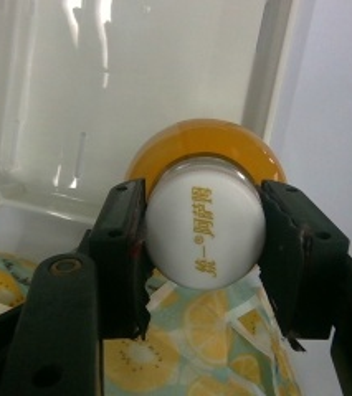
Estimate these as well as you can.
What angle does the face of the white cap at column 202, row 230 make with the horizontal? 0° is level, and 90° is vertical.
4°
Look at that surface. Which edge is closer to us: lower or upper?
upper
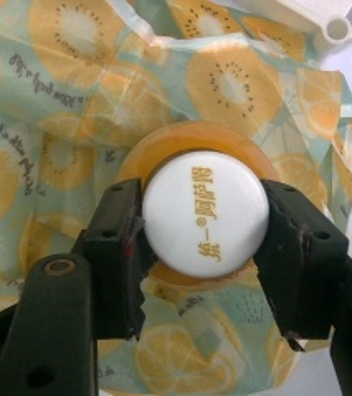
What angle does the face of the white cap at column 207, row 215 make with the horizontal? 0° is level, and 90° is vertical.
4°
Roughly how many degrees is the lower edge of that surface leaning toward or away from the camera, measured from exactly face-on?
away by 7°
